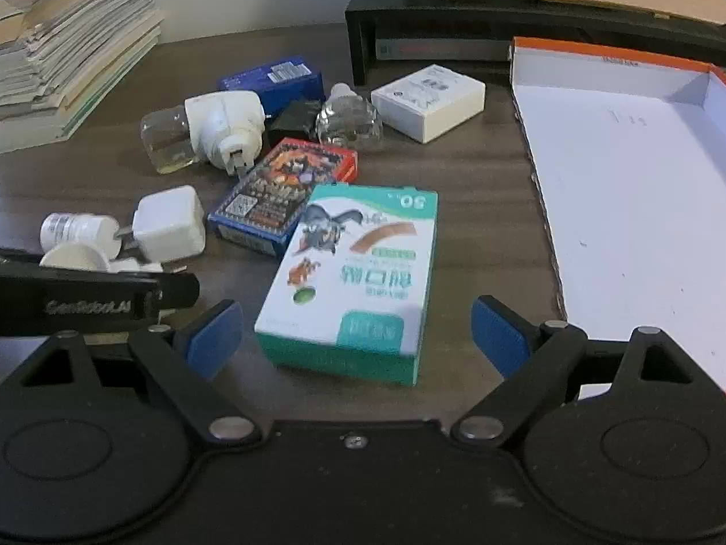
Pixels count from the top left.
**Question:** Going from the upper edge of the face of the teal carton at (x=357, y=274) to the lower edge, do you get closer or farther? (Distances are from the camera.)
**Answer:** Closer.

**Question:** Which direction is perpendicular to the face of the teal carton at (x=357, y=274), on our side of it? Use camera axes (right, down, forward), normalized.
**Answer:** (-0.09, -0.64, -0.77)

